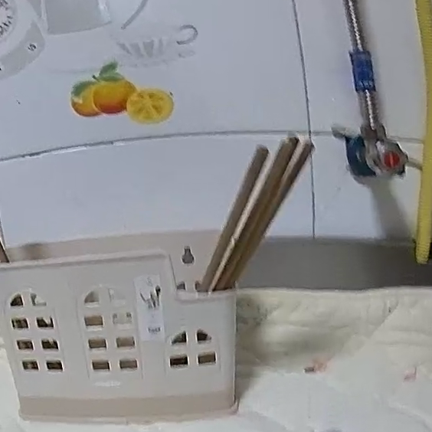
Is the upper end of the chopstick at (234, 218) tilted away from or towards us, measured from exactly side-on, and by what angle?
towards by 35°

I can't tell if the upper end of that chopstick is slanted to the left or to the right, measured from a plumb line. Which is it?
right

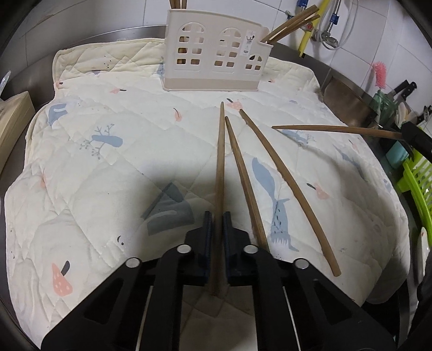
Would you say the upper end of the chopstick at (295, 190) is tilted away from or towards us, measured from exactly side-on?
away

